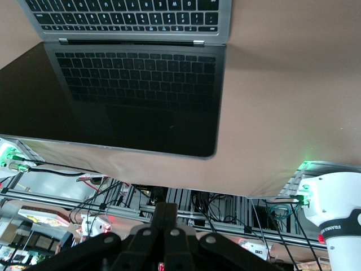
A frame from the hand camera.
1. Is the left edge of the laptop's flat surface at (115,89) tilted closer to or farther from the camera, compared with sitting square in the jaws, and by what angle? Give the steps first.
Normal (right, down, forward): (-0.05, -0.69, -0.72)
Line between the fingertips: (1.00, -0.01, 0.00)
Result: farther by 2 deg
